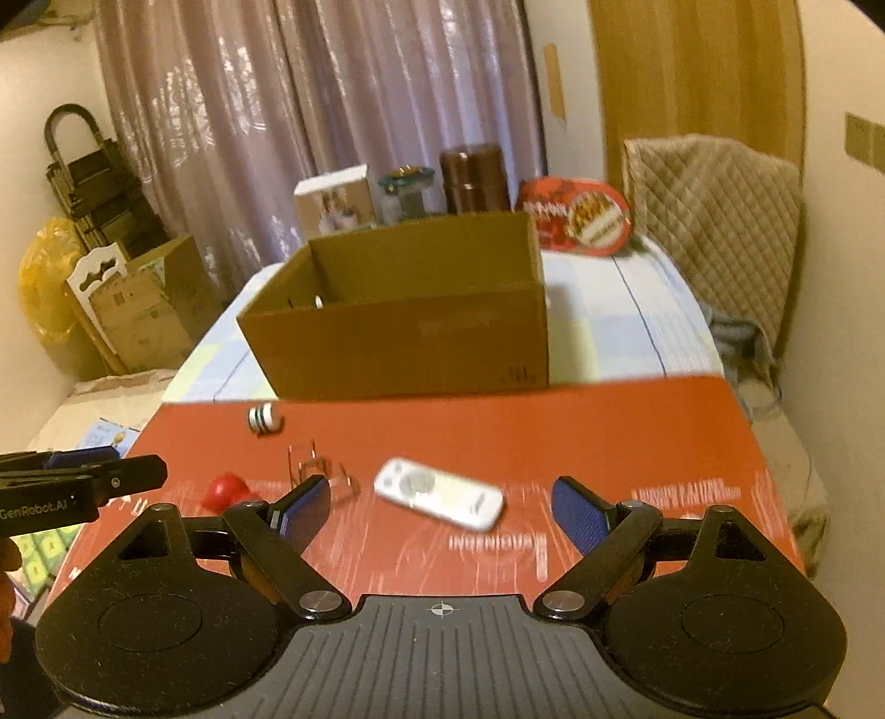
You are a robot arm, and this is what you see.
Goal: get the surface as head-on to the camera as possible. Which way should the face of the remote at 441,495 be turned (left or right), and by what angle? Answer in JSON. {"turn": "right", "degrees": 13}
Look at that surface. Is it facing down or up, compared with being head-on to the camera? Up
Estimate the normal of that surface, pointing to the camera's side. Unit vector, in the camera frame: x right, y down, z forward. x=-0.18, y=-0.77, z=-0.61
